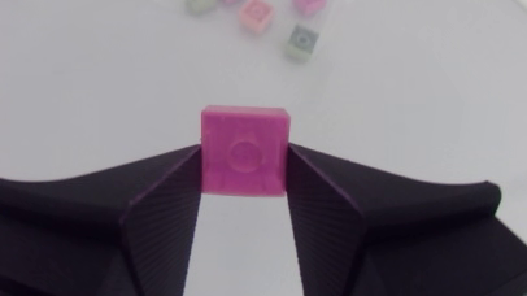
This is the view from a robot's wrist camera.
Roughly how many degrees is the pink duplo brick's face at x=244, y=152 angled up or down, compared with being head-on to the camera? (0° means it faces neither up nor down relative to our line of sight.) Down by 18°
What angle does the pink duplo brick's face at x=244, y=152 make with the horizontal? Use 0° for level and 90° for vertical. 29°
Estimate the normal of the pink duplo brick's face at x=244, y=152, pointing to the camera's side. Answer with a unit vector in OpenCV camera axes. [0.03, 0.30, -0.95]
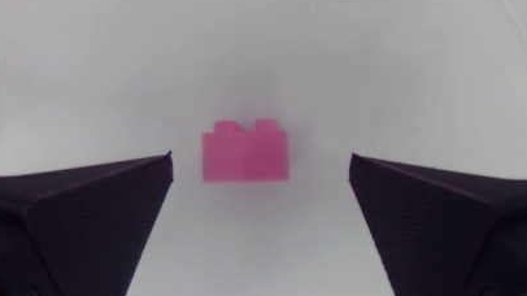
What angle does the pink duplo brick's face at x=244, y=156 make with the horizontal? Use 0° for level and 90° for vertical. 0°
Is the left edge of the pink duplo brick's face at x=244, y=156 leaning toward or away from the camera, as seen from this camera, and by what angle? Away from the camera by 6°
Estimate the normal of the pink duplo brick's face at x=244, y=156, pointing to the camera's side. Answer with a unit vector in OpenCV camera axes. [-0.04, -0.01, -1.00]
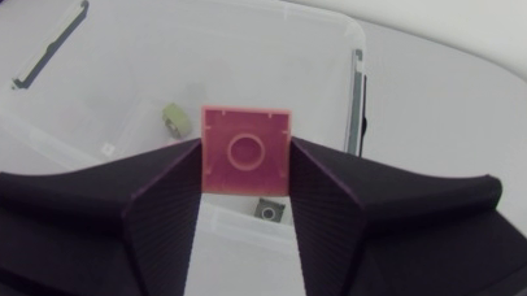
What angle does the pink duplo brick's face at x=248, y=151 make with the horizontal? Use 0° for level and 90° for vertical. 38°
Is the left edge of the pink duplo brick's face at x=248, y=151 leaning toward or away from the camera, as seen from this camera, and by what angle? 0°
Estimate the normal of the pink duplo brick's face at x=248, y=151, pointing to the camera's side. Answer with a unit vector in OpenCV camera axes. [0.05, 0.22, -0.97]
